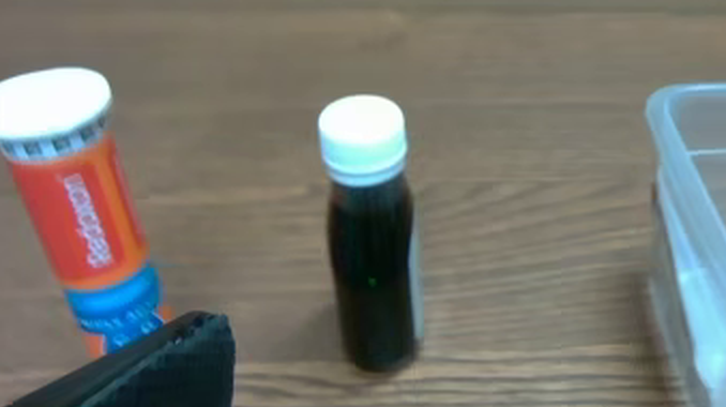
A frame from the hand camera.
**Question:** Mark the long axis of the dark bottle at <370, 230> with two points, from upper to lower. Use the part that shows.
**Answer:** <360, 95> and <382, 372>

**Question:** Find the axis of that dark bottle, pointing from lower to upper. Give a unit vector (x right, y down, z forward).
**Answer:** (-0.08, -0.87, -0.49)

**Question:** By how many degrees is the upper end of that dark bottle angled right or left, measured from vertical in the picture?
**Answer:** Left by 4°

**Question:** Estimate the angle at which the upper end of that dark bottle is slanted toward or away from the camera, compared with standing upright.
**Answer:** Away from the camera by 8°

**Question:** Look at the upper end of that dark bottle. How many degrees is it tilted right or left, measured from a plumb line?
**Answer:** Right by 2°

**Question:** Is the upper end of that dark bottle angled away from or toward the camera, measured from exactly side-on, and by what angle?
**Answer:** Toward the camera by 33°

